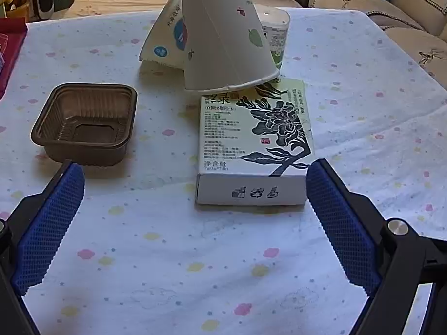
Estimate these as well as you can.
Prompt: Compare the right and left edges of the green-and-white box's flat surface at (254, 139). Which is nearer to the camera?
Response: left

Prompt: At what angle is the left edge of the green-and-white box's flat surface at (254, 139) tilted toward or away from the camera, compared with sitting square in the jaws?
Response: 2° toward

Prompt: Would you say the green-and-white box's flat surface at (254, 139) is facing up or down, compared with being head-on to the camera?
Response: up

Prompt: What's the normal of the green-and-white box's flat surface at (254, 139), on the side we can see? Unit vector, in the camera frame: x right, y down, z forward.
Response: x=0.12, y=-0.66, z=-0.74

